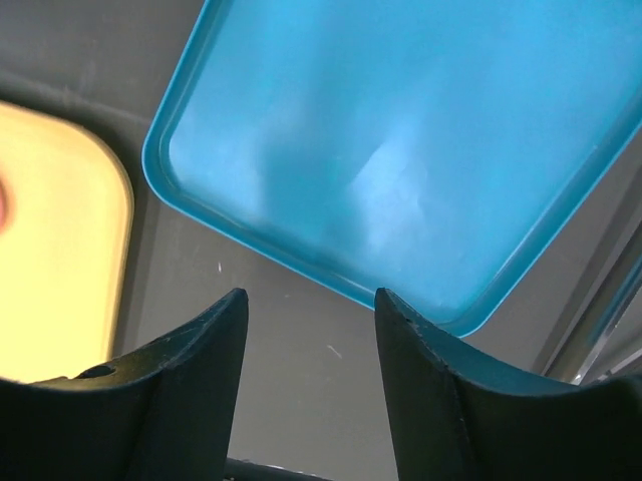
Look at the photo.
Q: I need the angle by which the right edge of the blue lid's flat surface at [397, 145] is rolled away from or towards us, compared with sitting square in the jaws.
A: 1° away.
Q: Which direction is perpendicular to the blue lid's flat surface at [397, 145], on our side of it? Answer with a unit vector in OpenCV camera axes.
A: [0.03, 0.31, -0.95]
